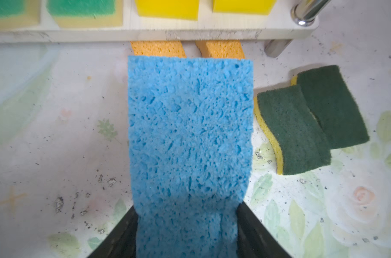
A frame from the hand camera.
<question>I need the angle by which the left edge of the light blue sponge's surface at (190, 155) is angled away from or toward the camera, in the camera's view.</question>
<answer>5 degrees toward</answer>
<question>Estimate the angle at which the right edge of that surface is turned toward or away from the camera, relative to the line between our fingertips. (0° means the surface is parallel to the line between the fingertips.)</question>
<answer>4 degrees away</answer>
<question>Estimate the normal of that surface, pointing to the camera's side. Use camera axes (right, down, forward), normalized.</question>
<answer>[0.12, -0.05, -0.99]</answer>
